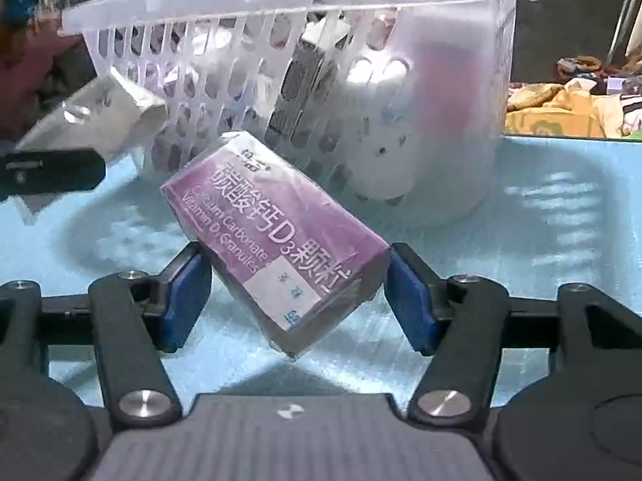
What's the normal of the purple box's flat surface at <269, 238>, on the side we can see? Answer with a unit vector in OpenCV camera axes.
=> [-0.15, -0.52, -0.84]
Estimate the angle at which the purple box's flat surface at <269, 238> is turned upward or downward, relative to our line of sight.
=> up by 32 degrees
